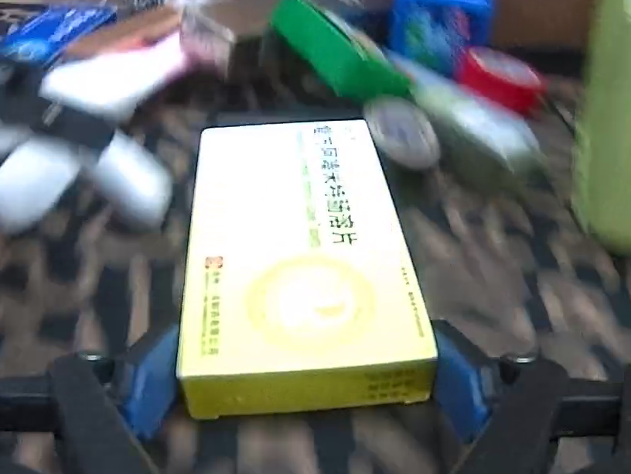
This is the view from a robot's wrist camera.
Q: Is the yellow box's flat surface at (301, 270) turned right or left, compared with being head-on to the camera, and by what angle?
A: 4 degrees left
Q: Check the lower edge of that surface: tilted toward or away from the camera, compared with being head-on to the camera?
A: Toward
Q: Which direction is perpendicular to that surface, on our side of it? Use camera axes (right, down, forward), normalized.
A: x=-0.03, y=-0.72, z=-0.69
